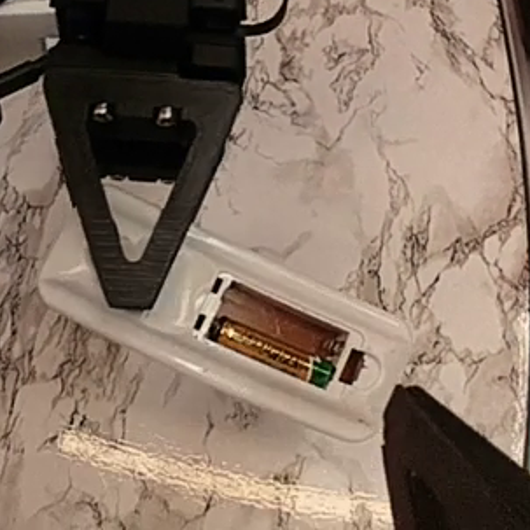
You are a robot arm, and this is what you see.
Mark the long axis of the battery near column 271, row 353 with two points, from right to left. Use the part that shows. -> column 331, row 379 and column 212, row 325
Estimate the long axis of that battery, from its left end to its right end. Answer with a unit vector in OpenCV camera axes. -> x=0.90, y=0.43, z=0.10
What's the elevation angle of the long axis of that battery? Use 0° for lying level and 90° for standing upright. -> 24°
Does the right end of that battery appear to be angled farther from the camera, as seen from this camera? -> yes
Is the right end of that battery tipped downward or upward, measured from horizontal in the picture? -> downward
